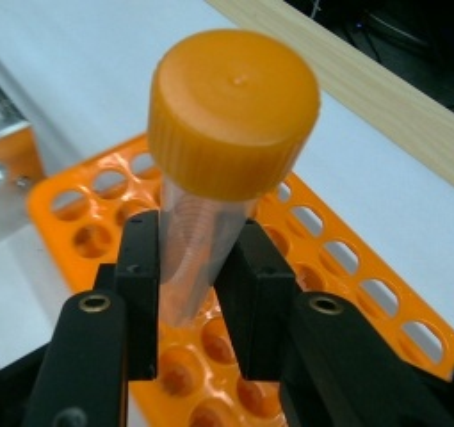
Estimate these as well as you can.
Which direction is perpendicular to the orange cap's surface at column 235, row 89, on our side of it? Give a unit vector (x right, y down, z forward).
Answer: x=0.17, y=-0.40, z=-0.90
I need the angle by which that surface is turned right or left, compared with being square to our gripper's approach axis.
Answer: left by 2 degrees
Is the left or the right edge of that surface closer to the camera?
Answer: left
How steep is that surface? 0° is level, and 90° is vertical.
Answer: 8 degrees
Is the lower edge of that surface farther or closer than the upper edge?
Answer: closer
